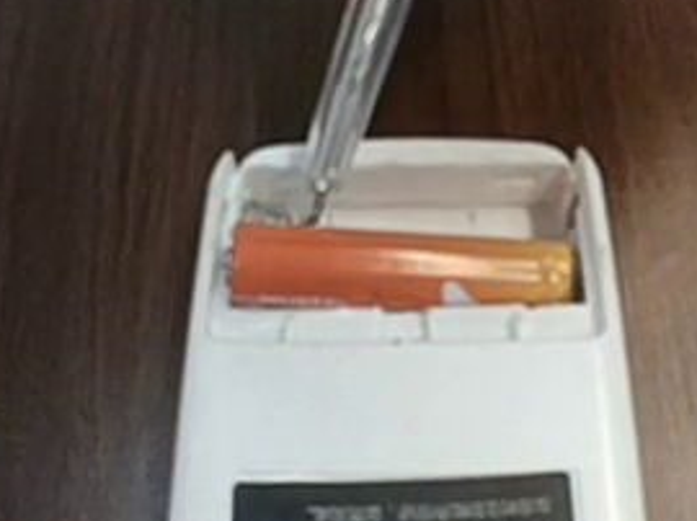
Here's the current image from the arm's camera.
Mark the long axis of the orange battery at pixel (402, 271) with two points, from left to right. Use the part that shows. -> (230, 268) and (574, 272)
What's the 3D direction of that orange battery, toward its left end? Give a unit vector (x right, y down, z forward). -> [-1.00, -0.02, -0.07]
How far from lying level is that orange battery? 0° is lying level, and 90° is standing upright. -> 7°
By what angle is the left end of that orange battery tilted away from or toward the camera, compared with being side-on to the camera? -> 8° toward the camera
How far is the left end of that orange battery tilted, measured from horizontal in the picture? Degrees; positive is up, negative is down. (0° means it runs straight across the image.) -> 1
